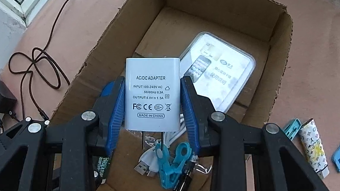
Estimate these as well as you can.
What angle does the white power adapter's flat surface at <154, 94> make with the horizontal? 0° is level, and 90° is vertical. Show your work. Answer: Normal (right, down, forward): (0.04, -0.05, -1.00)
Up: (-0.21, -0.17, -0.96)
Result: 16°.
